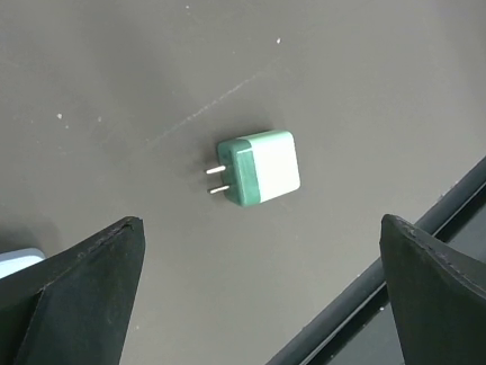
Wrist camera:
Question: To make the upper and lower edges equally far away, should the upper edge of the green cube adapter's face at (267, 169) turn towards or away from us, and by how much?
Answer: turn it away from us by 5°

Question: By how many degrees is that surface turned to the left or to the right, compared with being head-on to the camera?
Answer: right by 29°

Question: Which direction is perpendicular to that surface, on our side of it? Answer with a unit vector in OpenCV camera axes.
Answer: (0.43, 0.10, -0.90)

